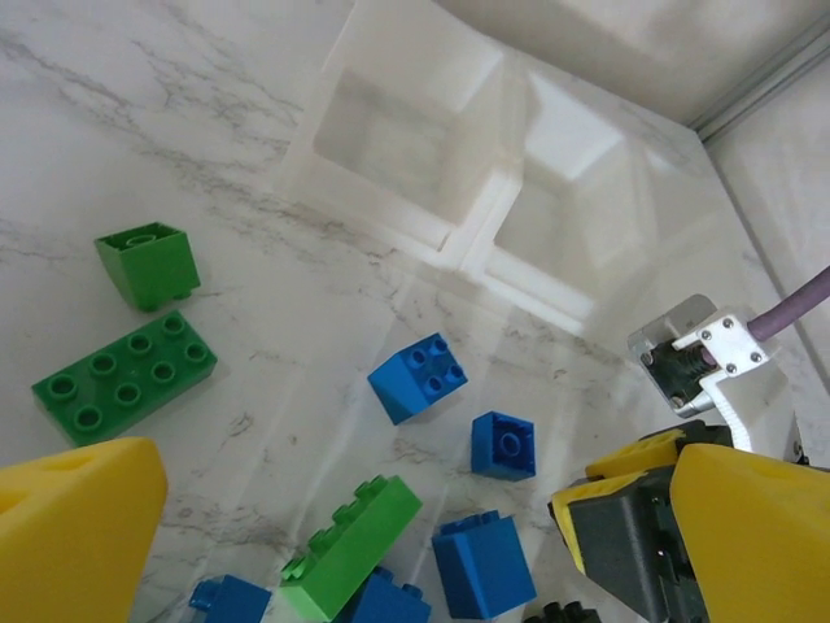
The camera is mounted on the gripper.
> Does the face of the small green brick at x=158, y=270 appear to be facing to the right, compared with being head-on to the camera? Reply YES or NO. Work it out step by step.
Normal (right, down, forward): [0.74, 0.30, -0.60]
Result: YES
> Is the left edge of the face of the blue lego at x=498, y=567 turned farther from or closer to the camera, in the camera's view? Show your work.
Normal (right, down, forward): [0.46, -0.45, -0.77]
Result: Closer.
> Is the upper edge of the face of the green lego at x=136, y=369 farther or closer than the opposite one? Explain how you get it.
Normal (right, down, forward): [0.49, -0.44, -0.75]
Result: Farther.
